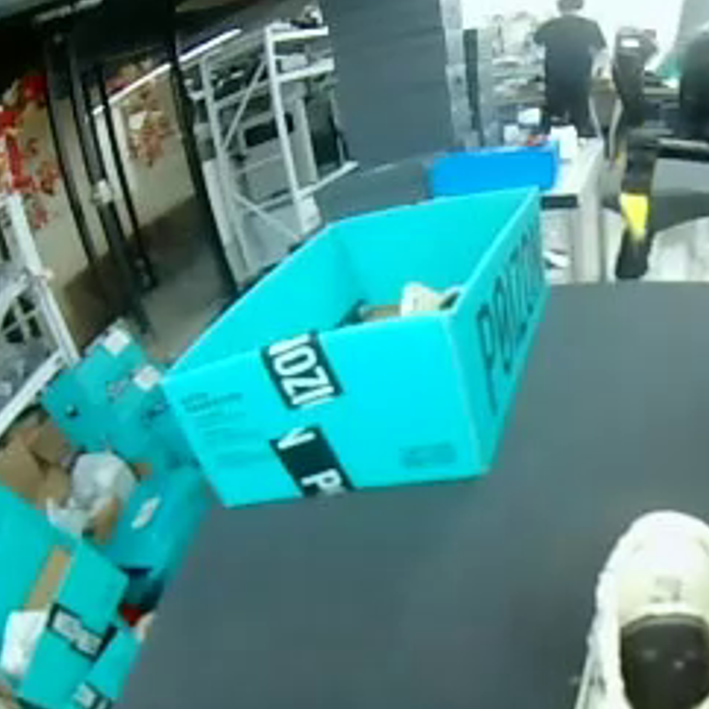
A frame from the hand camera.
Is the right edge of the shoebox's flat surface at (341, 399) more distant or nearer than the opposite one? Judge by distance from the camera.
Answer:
nearer
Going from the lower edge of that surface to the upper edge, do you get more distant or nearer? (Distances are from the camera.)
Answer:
nearer
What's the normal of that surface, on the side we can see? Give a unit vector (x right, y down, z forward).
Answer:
x=-0.29, y=0.48, z=-0.83
